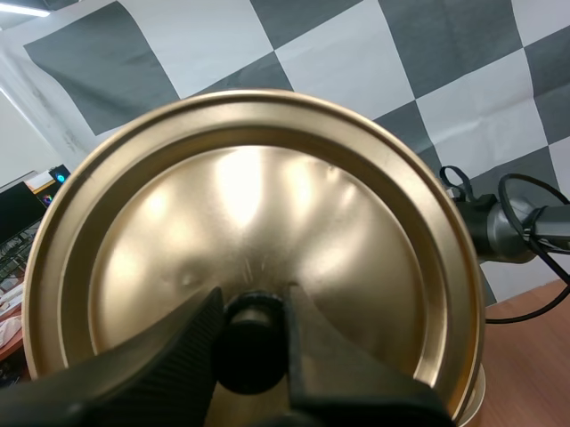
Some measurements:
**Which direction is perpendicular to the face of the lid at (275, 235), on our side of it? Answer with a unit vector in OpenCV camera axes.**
(0.01, -0.04, -1.00)

